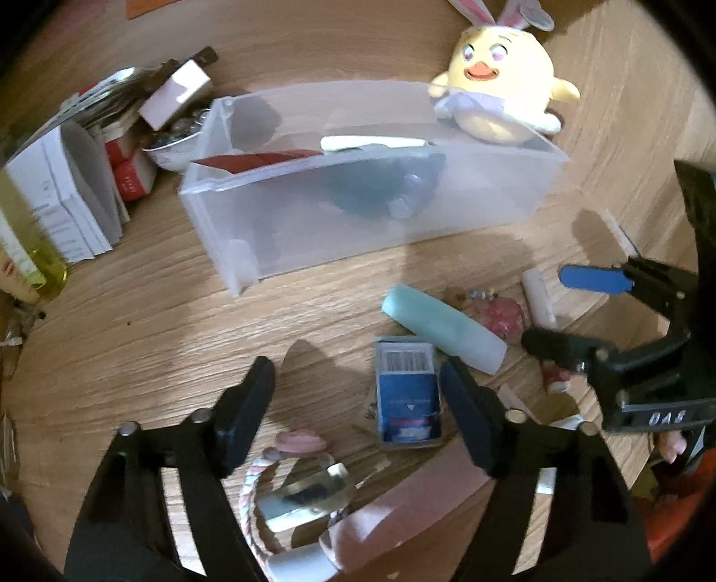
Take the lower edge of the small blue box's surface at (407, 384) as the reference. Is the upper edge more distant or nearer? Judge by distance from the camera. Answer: More distant
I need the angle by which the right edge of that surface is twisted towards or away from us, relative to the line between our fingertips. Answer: Away from us by 1°
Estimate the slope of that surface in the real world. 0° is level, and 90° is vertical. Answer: 1°
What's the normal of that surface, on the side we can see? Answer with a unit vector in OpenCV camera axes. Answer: x=0.03, y=-0.58, z=-0.81
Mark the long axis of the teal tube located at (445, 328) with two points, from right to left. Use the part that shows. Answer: (503, 361) and (387, 294)
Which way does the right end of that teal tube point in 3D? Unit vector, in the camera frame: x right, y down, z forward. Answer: x=0.82, y=0.48, z=-0.32
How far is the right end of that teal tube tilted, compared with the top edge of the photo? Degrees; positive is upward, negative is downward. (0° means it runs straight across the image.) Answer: -30
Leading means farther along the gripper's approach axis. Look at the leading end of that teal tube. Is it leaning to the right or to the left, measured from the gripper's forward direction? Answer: To the left
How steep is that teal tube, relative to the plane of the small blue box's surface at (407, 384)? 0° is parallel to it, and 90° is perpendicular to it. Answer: 0°
